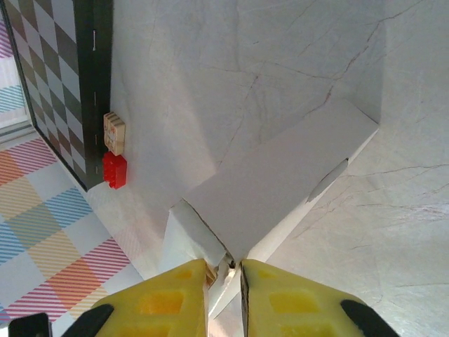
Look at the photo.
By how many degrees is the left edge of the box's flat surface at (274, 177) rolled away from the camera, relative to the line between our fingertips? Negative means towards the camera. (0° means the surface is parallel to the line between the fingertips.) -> -14
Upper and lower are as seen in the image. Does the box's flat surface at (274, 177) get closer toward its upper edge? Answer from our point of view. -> no
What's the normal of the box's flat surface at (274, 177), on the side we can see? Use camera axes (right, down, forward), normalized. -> (0.24, -0.64, -0.73)
